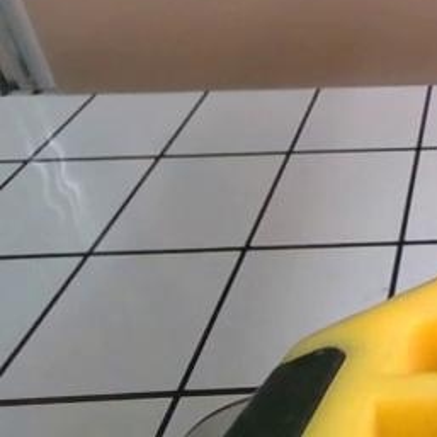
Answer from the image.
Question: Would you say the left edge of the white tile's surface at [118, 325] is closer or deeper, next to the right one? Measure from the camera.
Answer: Deeper.

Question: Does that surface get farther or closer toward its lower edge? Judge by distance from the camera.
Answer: Closer.

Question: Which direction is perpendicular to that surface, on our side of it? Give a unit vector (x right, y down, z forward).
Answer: (-0.25, -0.75, -0.61)

